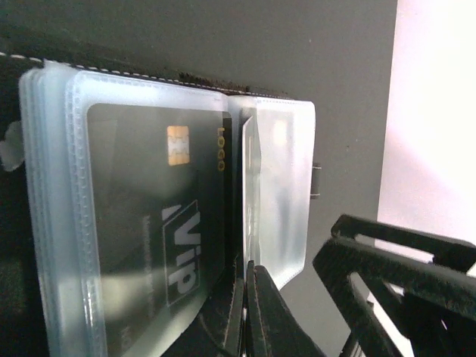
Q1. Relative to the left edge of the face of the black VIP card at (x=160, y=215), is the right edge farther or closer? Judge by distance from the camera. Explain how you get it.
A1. Normal (right, down, forward): [0.86, 0.07, -0.50]
Result: farther

